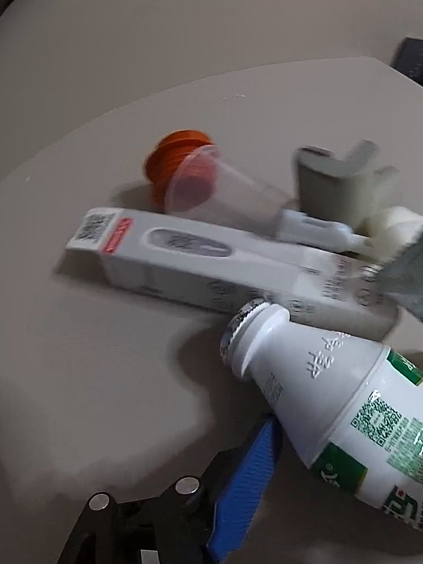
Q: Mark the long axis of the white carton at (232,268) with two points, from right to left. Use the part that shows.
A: (399,310) and (69,234)
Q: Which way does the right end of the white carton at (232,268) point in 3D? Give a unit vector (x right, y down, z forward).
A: (0.92, 0.22, -0.33)
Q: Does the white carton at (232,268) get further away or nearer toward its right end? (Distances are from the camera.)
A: nearer
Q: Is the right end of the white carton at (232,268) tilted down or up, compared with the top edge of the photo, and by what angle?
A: 13° down
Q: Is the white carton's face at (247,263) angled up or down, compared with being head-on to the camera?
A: up
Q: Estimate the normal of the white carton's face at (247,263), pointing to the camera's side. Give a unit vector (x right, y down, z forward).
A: (-0.15, -0.54, -0.83)
